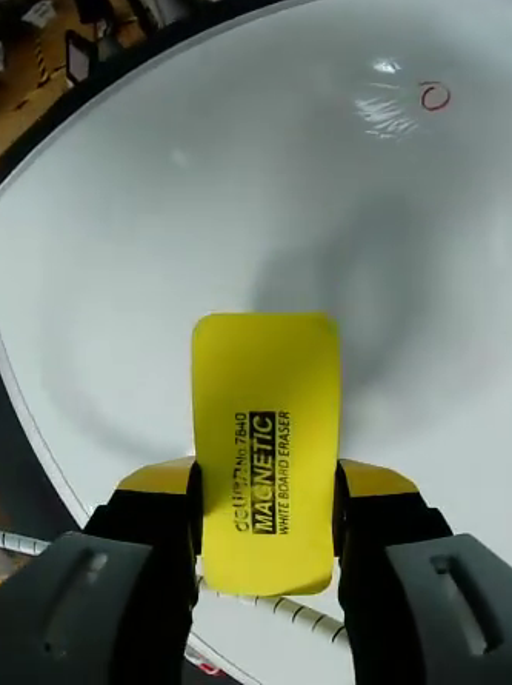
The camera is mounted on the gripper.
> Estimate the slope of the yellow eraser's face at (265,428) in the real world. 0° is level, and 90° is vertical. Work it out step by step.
Normal (right, down, forward): (-0.08, -0.10, -0.99)
Up: (-0.15, 0.03, -0.99)
Result: 8 degrees
